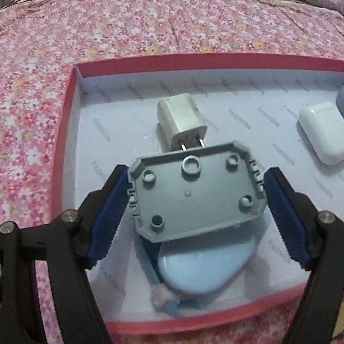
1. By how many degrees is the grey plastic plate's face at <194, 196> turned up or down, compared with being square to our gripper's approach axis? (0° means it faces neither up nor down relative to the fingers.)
Up by 45 degrees
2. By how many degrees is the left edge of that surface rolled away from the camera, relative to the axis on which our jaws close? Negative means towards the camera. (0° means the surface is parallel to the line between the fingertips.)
-3
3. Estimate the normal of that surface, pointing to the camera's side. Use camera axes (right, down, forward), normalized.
x=-0.03, y=-0.24, z=-0.97
